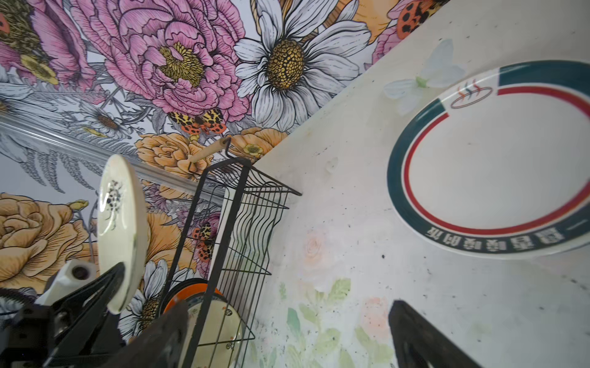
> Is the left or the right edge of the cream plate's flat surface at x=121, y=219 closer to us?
the right edge
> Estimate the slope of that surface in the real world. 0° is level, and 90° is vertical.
28°
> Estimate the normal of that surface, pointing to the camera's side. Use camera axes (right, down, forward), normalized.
[-0.54, -0.01, -0.84]
